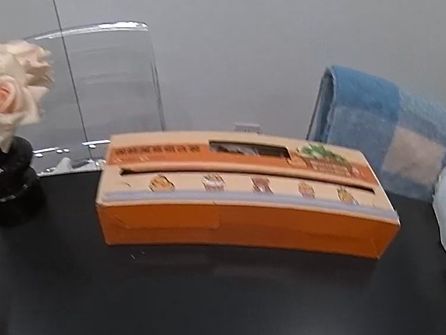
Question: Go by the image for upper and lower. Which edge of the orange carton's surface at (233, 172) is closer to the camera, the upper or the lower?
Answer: the lower edge

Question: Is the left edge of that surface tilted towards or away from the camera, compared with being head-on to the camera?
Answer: towards the camera

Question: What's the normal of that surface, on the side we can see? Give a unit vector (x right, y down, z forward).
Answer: [0.08, -0.79, -0.60]

